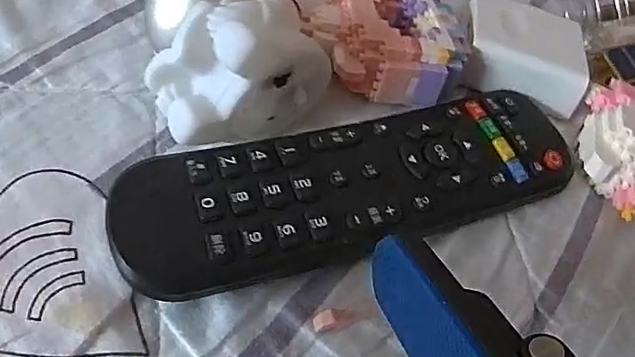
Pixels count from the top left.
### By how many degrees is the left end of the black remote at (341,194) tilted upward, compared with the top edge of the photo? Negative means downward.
-14

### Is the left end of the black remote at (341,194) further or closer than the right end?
closer

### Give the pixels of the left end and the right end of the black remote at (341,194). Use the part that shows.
(110,242) and (564,126)

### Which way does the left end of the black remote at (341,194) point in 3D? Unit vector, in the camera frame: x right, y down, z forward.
[-0.92, 0.20, -0.34]

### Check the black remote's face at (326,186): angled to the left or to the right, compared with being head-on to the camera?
to the right

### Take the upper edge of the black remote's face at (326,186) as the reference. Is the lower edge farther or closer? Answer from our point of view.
closer

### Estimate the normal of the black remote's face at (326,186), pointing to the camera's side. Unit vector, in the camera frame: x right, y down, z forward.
[0.17, -0.59, -0.79]

